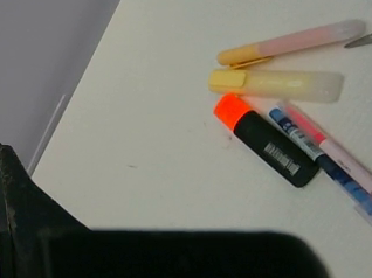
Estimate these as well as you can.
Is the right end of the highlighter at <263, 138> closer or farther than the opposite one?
closer

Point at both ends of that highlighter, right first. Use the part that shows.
<311, 179> and <219, 101>

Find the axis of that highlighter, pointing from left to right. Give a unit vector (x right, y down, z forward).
x=0.52, y=0.59, z=-0.62

